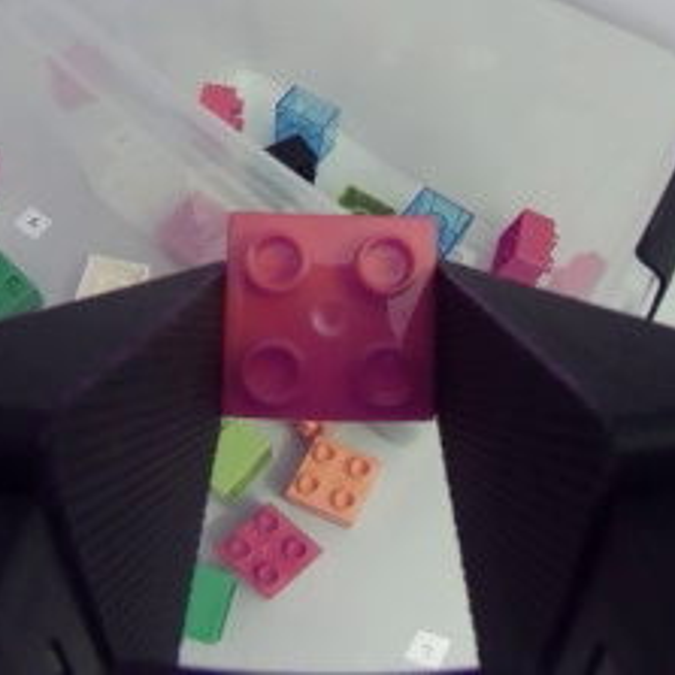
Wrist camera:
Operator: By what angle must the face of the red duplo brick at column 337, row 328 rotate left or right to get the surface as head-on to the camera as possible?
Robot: 0°
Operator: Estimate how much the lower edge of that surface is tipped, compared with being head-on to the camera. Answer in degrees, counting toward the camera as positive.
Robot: -10
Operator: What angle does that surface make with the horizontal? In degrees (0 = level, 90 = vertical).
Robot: 35°
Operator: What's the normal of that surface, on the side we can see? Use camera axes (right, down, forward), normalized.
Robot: (0.00, 0.19, -0.98)
